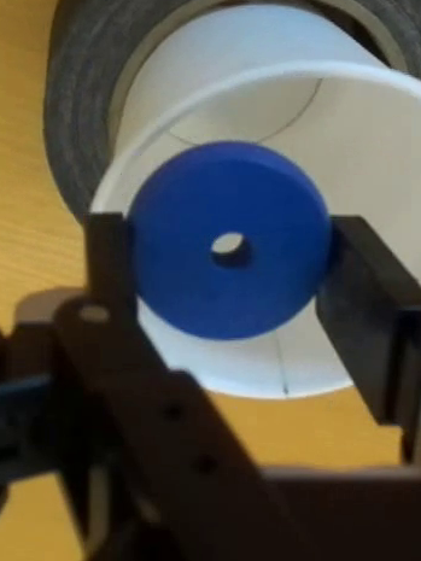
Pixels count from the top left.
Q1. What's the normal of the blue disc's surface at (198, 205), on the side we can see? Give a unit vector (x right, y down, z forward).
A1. (0.06, 0.41, -0.91)

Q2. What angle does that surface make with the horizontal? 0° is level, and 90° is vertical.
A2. 14 degrees

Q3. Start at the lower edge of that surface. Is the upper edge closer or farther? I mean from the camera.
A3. Closer

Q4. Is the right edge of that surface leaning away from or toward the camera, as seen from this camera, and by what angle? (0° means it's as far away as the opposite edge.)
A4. Away by 3 degrees

